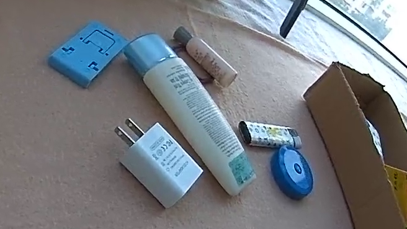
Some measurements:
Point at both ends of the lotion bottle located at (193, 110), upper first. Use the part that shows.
(136, 37) and (245, 188)
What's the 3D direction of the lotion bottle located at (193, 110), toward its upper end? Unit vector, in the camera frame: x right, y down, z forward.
x=-0.59, y=-0.79, z=0.14
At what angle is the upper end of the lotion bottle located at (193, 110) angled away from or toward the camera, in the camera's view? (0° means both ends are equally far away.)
10 deg away
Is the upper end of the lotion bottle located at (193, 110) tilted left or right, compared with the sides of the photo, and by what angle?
36 deg left
